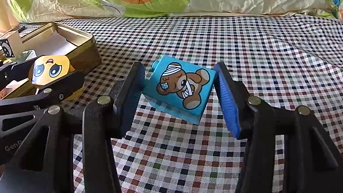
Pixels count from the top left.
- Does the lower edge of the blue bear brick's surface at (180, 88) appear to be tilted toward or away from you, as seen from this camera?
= Toward.
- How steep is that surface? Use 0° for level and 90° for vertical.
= 21°.
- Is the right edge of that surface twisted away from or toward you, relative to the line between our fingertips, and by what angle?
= 5° toward.
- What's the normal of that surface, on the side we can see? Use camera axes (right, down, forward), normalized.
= (-0.11, -0.35, -0.93)
